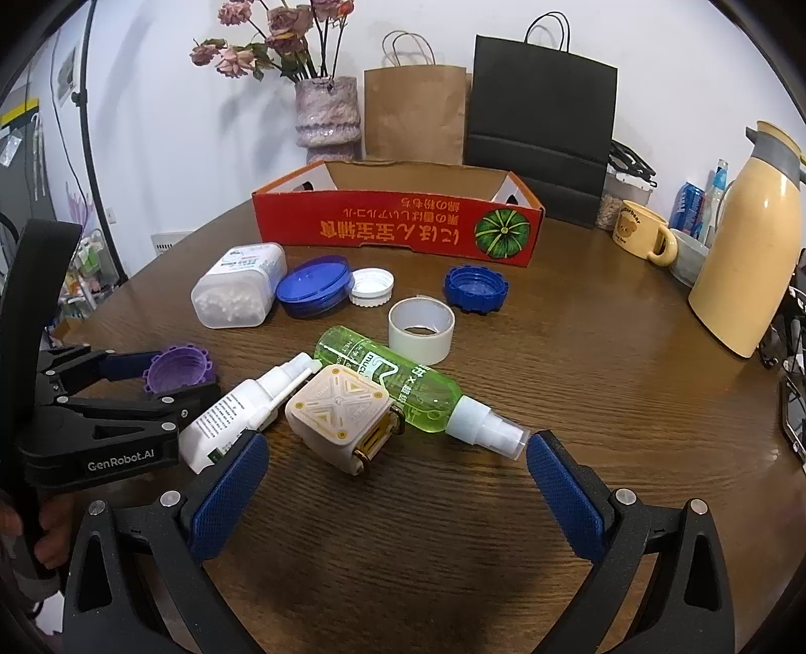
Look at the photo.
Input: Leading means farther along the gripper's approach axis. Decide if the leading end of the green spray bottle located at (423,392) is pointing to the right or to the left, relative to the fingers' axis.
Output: left
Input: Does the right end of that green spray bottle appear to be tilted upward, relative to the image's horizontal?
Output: nope
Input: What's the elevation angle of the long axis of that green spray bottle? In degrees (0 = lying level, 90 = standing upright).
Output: 8°
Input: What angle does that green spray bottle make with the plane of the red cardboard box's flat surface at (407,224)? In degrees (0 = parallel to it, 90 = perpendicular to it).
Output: 25°
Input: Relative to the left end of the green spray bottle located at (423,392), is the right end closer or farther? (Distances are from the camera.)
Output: closer
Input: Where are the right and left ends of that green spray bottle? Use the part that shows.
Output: (522,452) and (325,330)
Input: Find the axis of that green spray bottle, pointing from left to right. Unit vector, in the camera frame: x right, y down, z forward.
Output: (0.82, 0.47, -0.33)
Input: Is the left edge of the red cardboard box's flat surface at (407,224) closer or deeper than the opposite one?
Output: deeper
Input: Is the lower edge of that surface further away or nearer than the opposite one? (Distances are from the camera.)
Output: further away
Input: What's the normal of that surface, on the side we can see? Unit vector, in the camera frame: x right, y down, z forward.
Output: (-0.16, 0.67, -0.73)
